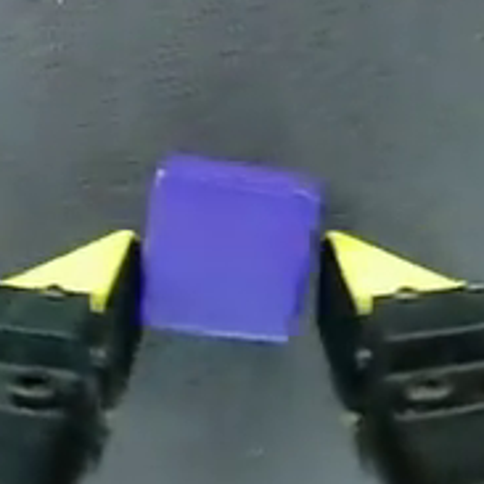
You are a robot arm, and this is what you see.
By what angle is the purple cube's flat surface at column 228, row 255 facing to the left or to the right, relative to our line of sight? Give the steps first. Normal (right, down, forward): [0.05, 0.23, -0.97]
Result: To the right by 1°
